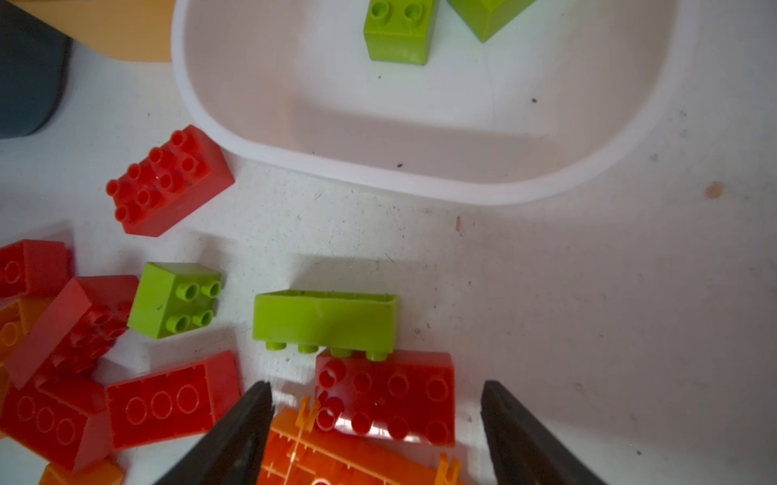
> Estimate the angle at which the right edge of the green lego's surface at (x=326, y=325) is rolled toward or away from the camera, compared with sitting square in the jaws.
toward the camera by 11°
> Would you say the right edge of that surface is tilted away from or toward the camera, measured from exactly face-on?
toward the camera
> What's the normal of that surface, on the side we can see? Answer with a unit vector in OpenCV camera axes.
(-0.14, -0.03, -0.99)
